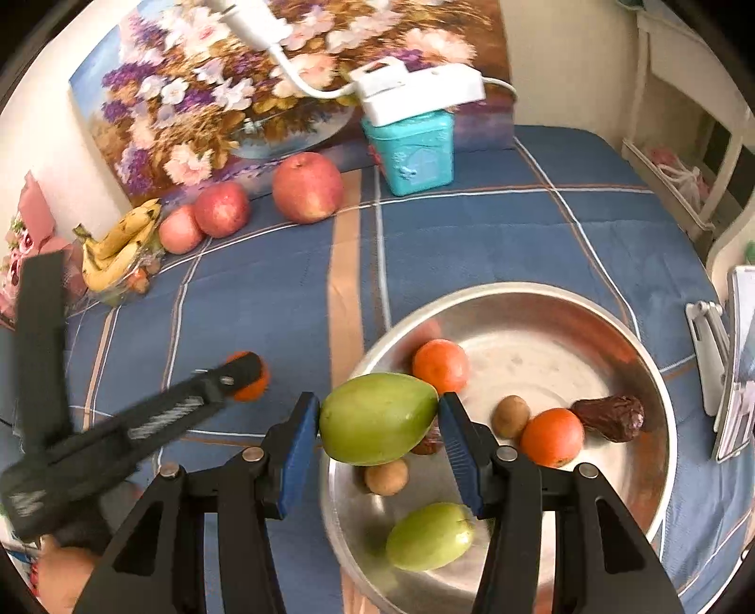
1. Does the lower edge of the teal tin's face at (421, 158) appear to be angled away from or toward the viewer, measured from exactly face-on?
Away
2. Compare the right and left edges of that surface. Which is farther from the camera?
Right
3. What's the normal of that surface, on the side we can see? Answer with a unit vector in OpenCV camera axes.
[0.24, 0.82, -0.52]
